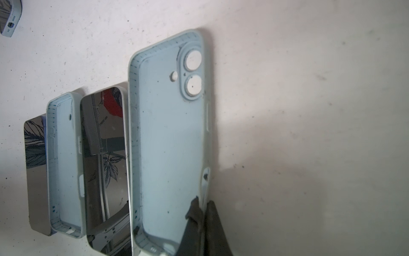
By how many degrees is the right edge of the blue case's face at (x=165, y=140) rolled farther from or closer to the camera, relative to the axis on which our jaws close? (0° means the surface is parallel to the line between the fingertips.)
24 degrees closer
